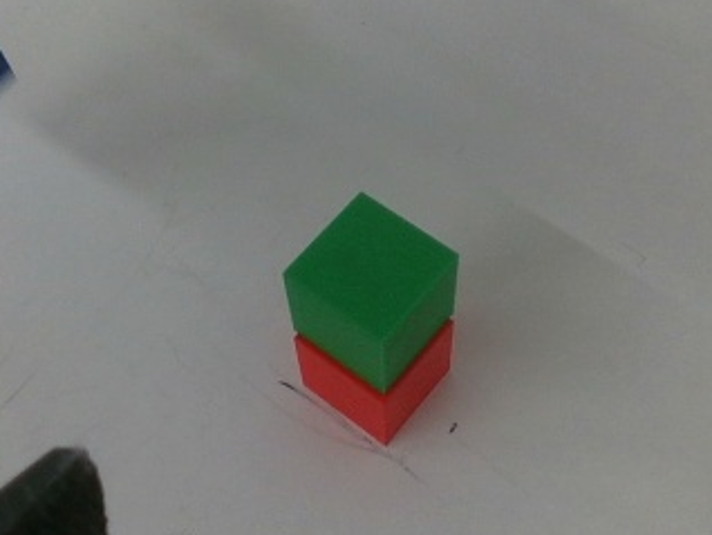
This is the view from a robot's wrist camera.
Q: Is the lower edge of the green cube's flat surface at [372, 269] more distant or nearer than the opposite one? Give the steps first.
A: Normal (right, down, forward): (0.02, -0.37, -0.93)
Result: Nearer.
